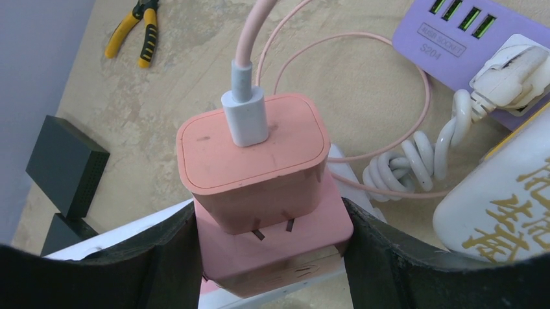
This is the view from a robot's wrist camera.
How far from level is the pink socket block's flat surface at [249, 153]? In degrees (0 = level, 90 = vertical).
30 deg
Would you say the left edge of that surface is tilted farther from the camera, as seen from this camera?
yes
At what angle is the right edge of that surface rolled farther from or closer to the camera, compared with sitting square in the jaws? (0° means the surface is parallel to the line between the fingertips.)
closer by 3 deg
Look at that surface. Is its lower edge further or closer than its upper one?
closer
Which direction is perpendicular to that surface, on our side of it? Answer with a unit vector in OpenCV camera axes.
(-0.07, -0.45, -0.89)
